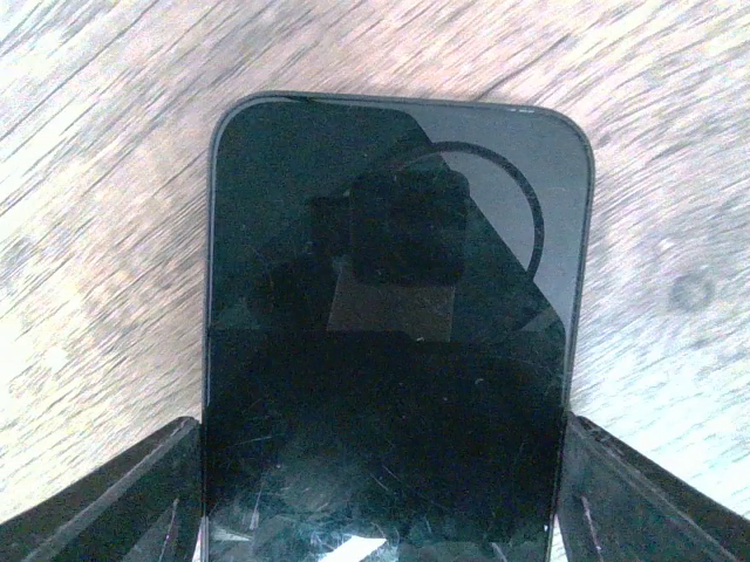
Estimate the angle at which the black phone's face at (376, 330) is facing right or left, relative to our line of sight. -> 0 degrees
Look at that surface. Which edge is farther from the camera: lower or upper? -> the lower edge
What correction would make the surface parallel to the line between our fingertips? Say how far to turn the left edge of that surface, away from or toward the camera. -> 0 degrees
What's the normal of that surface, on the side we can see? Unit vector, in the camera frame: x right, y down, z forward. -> x=-0.01, y=0.09, z=-1.00
